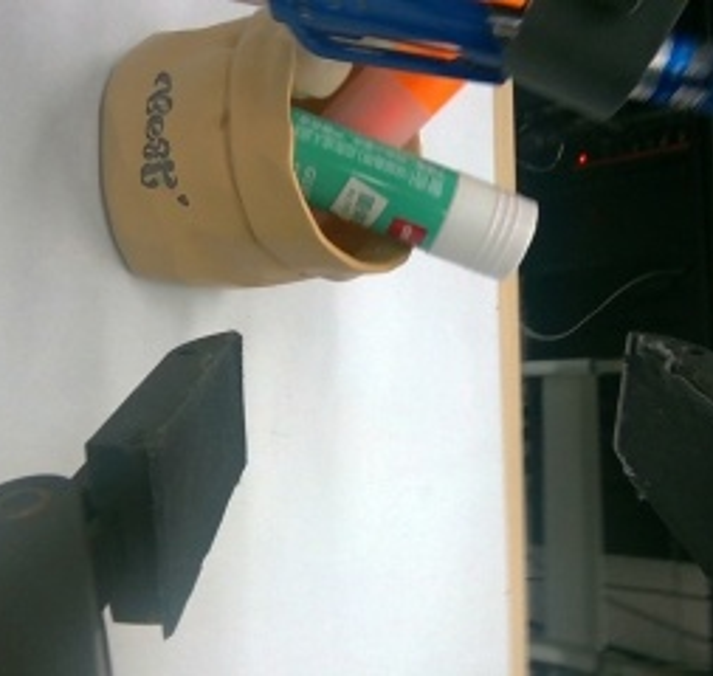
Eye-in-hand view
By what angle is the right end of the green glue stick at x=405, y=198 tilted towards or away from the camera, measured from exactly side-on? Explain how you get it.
Ends: right x=527, y=246; left x=281, y=149
Axis, left to right (right, down, forward): (0.94, 0.34, 0.08)
Result: 4 degrees away from the camera

